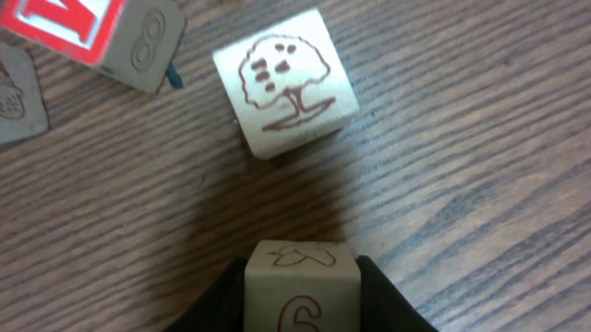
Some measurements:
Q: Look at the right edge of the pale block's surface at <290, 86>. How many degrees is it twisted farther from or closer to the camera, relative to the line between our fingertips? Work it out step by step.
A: Normal (right, down, forward): [-0.02, 0.01, -1.00]
Line between the fingertips: [1.00, 0.01, 0.00]
Result: 1° closer to the camera
